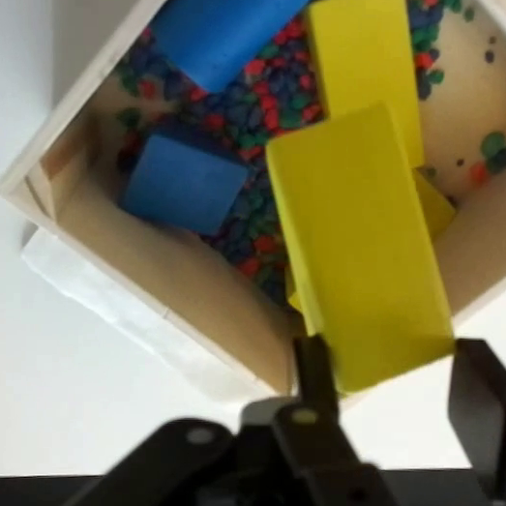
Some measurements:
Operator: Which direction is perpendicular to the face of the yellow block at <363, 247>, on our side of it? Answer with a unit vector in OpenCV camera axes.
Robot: x=-0.07, y=-0.12, z=-0.99
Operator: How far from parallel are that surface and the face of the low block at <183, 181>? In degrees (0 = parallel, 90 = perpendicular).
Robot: 46°
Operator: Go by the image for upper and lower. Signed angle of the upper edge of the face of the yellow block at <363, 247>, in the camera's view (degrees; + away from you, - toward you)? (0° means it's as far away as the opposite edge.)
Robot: 7
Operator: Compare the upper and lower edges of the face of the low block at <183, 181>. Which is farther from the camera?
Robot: lower
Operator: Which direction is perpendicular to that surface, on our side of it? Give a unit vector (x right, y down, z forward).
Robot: x=0.13, y=0.61, z=-0.78
